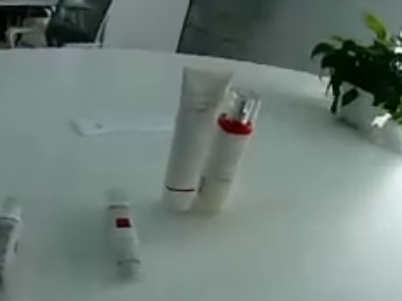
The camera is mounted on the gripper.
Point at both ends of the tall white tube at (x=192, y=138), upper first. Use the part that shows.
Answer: (x=209, y=67) and (x=176, y=209)
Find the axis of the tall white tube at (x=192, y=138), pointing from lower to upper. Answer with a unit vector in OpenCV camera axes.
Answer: (0.22, -0.89, -0.41)
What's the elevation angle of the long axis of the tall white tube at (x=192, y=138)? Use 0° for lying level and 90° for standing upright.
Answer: 88 degrees
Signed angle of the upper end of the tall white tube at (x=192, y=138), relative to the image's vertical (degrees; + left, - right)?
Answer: -13
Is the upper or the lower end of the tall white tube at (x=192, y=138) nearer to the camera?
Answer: upper
